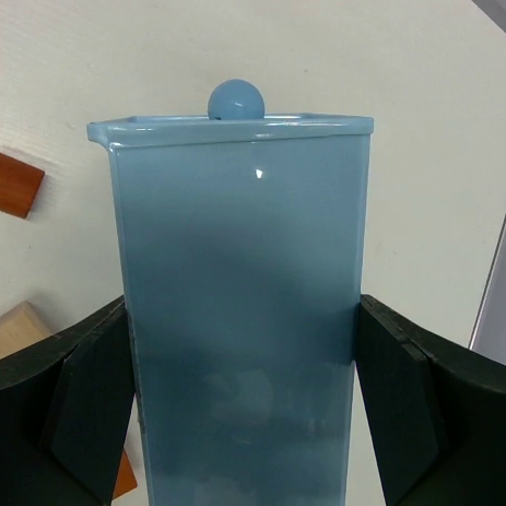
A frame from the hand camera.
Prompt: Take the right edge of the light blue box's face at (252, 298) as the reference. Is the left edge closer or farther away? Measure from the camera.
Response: closer

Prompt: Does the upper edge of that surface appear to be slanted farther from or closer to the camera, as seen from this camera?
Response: closer

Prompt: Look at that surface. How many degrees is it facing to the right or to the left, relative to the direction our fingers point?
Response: 14 degrees right

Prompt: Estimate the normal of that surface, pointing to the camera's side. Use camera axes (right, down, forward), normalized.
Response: x=0.20, y=0.28, z=-0.94

